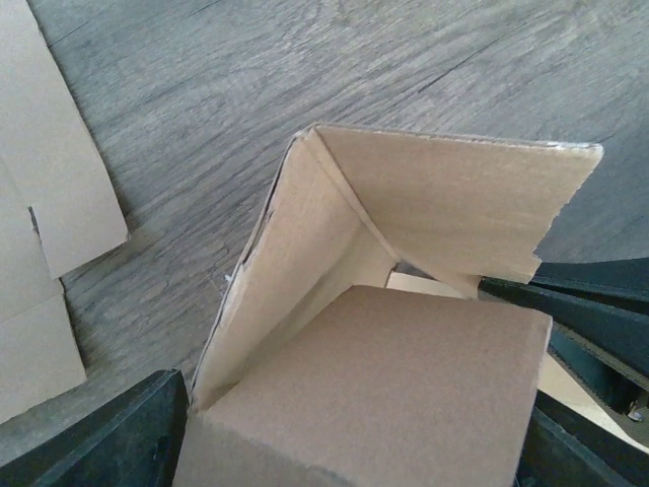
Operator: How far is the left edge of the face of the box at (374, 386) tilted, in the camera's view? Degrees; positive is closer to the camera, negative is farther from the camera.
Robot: -8
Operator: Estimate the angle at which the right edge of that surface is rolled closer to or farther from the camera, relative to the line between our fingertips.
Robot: Closer by 9°.
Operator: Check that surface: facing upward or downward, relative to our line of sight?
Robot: Up.
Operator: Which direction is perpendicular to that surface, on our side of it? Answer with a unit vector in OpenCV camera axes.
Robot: (-0.16, -0.91, -0.38)
